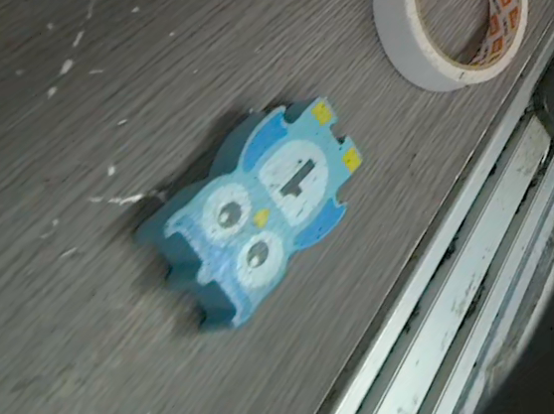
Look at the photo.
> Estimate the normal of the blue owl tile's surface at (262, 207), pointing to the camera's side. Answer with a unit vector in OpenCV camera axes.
(0.53, -0.04, -0.84)
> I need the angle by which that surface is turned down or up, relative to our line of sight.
Up by 3°
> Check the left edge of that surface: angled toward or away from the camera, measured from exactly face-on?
Toward the camera
